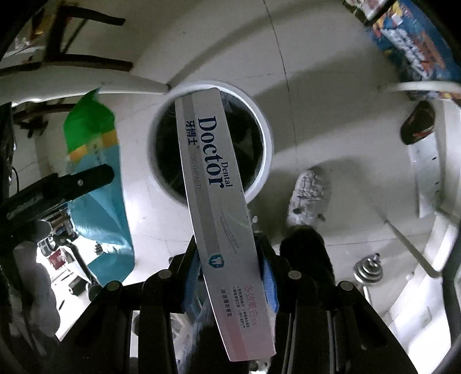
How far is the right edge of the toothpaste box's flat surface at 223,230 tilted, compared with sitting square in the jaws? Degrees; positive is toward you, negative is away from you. 0
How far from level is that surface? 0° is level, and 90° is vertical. 33°
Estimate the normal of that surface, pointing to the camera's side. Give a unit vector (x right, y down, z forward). (0.02, -0.17, -0.99)
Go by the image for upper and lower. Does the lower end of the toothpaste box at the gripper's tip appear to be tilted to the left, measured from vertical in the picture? no
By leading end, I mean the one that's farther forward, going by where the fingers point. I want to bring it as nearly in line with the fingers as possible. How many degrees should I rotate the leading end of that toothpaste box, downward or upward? turn it 68° down
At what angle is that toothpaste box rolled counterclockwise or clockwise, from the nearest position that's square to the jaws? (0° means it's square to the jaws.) 12° CCW
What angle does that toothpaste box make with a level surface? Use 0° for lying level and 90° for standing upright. 24°
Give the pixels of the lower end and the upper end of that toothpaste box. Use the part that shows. 252,362 and 199,90
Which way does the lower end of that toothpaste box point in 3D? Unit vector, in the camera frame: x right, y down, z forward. (0.19, 0.97, -0.17)
